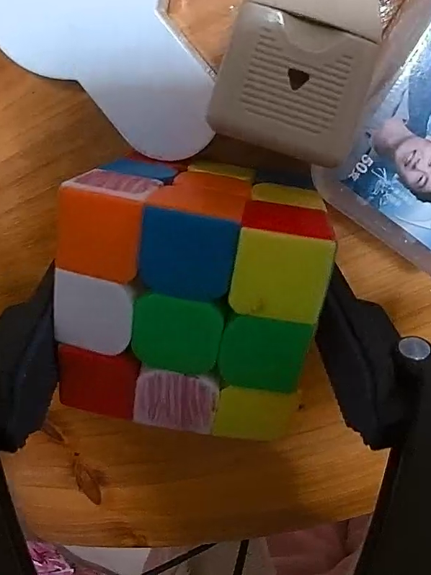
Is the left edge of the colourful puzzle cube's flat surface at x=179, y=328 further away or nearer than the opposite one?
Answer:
further away
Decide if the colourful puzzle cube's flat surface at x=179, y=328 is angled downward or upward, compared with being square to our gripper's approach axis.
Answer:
up
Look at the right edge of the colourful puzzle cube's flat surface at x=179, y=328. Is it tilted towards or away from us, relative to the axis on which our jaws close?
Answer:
towards
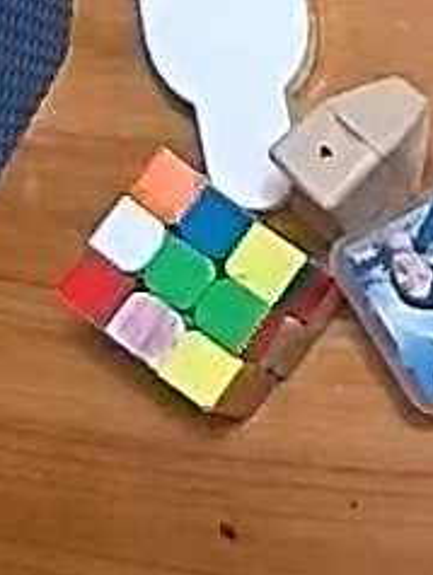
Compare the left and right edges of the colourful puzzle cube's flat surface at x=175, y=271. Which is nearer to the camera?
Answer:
right
